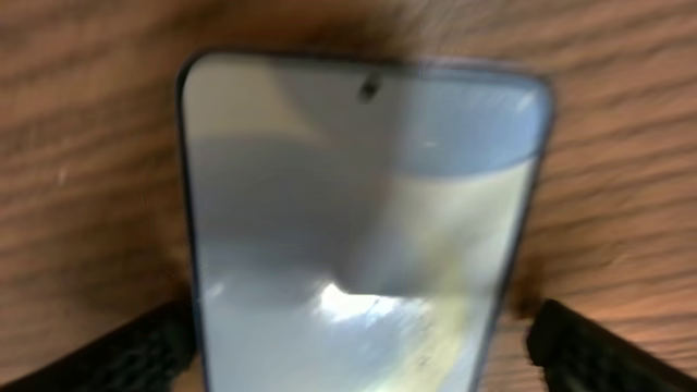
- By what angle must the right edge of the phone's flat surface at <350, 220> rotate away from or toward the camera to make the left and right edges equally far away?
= turn it toward the camera by 3°
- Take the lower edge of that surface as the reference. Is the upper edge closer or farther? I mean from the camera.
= closer
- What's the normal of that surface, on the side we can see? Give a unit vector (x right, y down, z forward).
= x=0.04, y=0.35, z=-0.94
